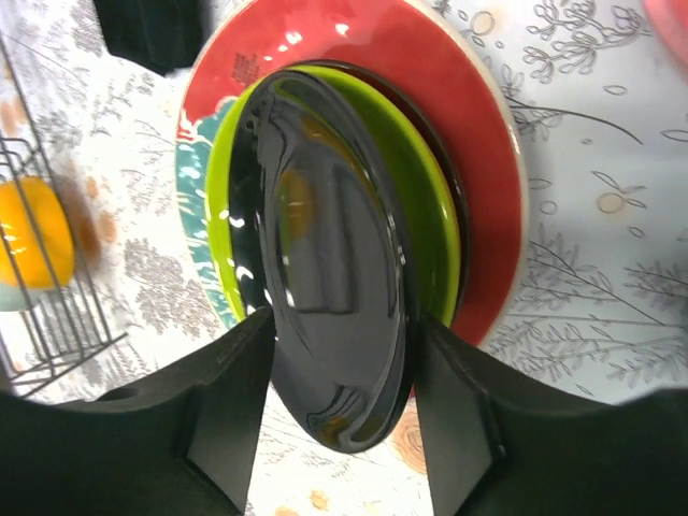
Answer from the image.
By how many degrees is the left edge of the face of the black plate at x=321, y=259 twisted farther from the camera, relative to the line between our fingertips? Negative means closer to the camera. 51
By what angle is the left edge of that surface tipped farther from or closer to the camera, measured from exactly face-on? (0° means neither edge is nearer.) 55° farther from the camera
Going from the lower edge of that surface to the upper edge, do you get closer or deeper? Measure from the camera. closer
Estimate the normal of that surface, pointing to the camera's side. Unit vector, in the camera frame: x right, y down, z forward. (-0.78, 0.14, -0.61)
